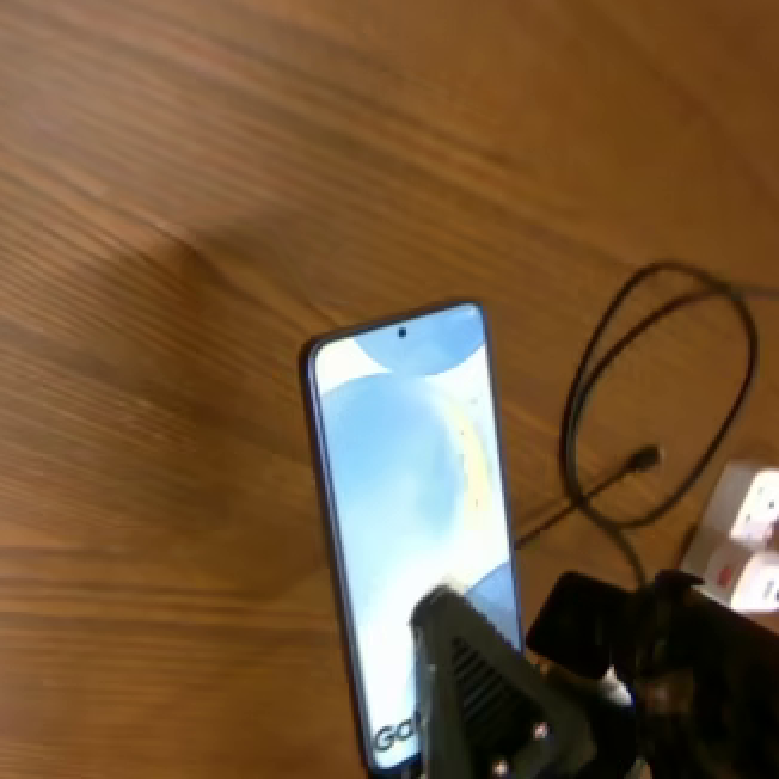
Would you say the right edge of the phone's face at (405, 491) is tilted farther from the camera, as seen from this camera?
yep
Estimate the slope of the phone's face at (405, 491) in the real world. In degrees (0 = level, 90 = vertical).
9°
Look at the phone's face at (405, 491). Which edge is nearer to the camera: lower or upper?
the upper edge
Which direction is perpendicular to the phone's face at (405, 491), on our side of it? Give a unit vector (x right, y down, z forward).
(0.62, 0.18, -0.77)
